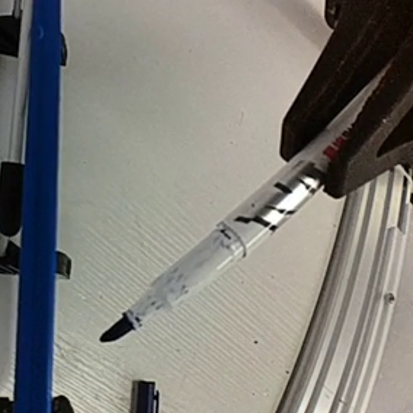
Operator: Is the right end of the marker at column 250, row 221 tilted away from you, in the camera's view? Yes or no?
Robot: Yes
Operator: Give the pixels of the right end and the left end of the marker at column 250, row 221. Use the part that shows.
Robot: column 384, row 85 and column 103, row 344
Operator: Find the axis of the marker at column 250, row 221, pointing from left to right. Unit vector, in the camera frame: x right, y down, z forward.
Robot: x=0.72, y=-0.61, z=0.34
